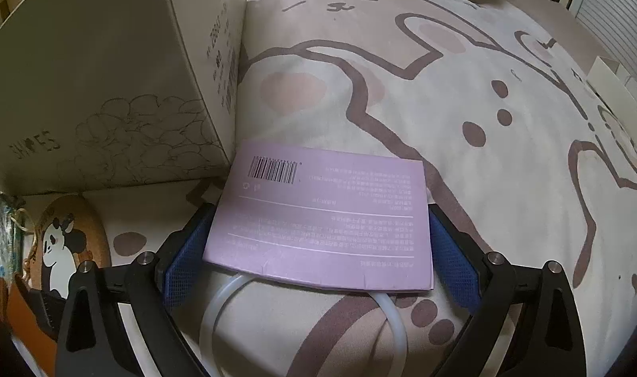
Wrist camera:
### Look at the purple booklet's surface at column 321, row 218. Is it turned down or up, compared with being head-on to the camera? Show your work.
Normal (right, down, forward): (0.00, -0.46, -0.89)
Result: Up

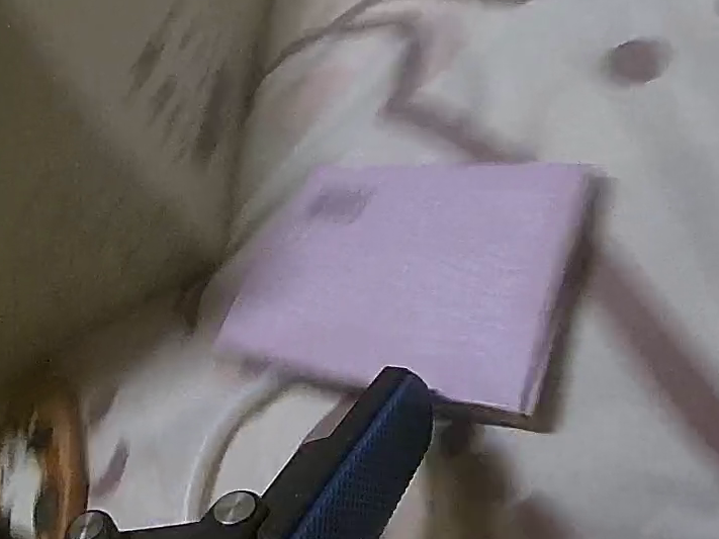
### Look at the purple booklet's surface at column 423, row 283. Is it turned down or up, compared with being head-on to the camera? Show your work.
Normal (right, down, forward): (-0.55, -0.52, -0.66)
Result: Up

